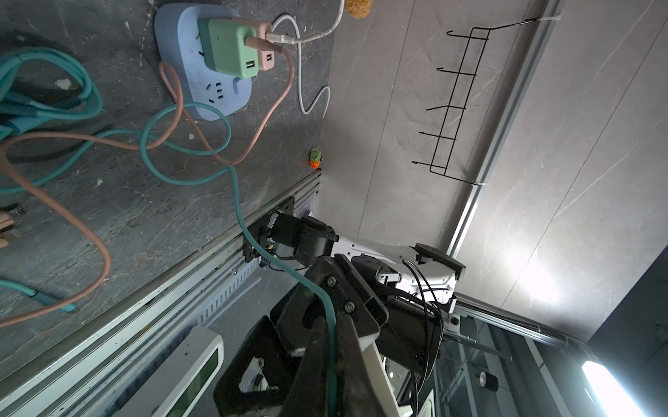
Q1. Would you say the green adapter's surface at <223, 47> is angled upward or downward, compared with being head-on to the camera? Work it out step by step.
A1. Normal (right, down, forward): [-0.36, 0.58, -0.74]
Result: Down

